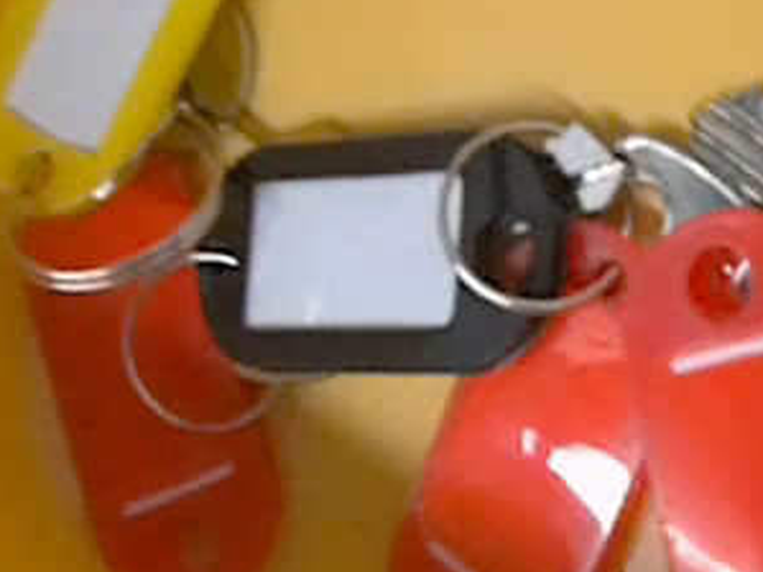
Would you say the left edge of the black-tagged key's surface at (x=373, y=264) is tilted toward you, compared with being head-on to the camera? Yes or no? no
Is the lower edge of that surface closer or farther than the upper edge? closer
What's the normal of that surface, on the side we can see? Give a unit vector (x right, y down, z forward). (-0.67, -0.10, -0.74)
